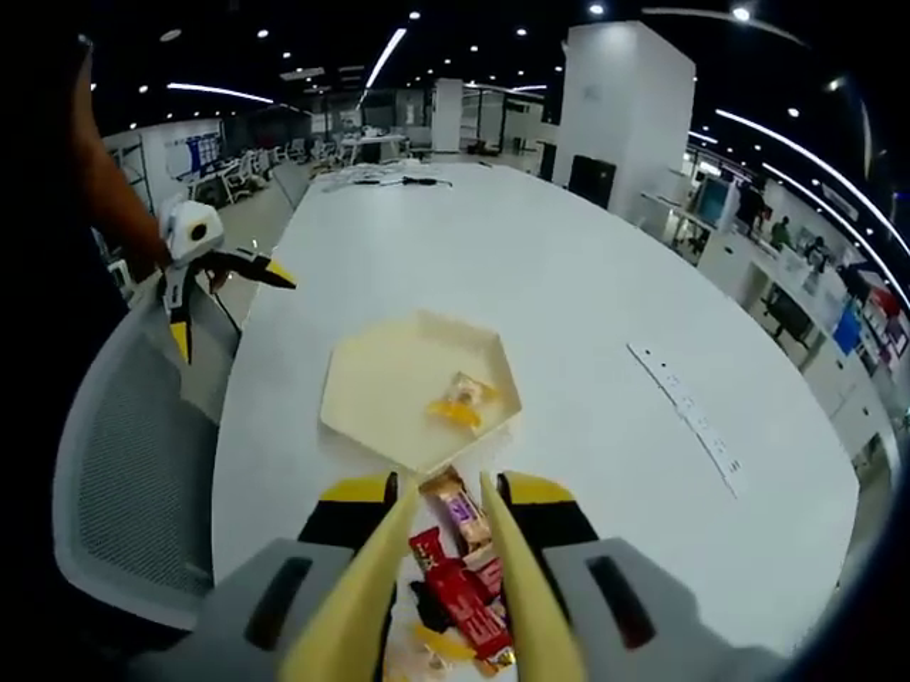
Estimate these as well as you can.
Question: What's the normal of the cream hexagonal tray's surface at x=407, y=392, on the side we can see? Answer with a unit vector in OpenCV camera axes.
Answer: (0.04, -0.75, -0.66)

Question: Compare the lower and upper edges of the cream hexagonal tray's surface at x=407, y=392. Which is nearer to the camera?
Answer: the lower edge

